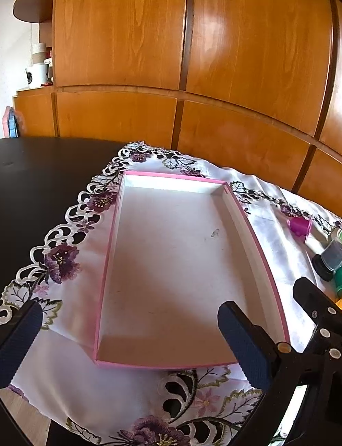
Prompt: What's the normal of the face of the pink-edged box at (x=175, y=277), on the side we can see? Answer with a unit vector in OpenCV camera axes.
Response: (0.17, -0.74, -0.65)

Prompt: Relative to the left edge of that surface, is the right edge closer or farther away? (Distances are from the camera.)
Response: Farther away

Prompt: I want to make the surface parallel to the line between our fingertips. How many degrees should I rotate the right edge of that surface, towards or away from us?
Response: Turn it towards us by 1 degree

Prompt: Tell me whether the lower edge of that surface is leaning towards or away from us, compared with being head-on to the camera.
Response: Towards us

